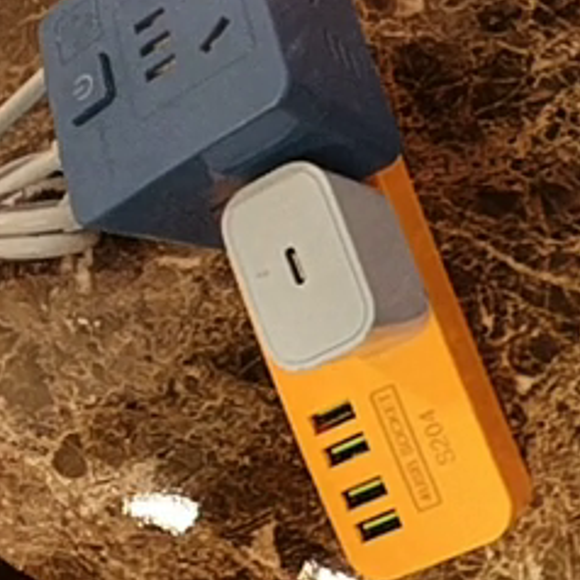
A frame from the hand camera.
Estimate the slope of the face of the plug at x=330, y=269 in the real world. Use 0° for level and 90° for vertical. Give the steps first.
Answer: Normal (right, down, forward): [-0.43, 0.00, -0.90]
Up: [-0.44, -0.05, -0.90]
Result: 3°
